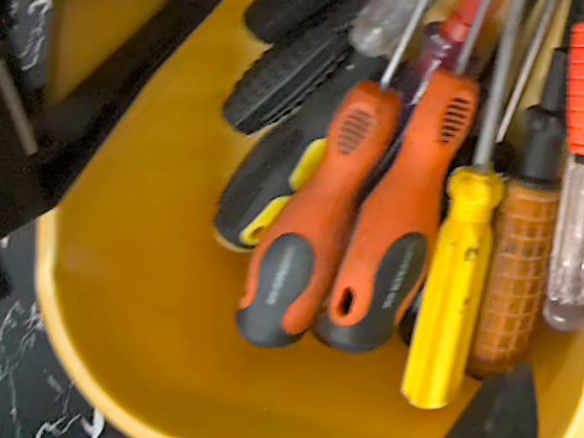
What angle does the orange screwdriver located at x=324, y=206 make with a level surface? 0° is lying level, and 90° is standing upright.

11°

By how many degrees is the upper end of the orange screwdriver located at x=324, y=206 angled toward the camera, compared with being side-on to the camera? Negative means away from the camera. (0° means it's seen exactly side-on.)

16

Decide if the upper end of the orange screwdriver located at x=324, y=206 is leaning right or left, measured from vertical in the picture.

right

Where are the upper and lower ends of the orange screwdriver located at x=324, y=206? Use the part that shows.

x=380, y=85 and x=260, y=345

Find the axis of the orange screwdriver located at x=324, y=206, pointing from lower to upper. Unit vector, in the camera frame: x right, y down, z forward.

[0.36, -0.89, -0.29]

